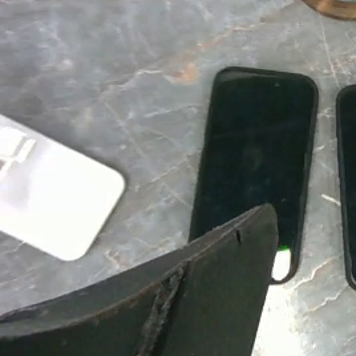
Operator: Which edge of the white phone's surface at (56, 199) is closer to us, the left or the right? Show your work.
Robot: Normal (right, down, forward): x=-0.30, y=-0.07, z=-0.95
Result: The right edge
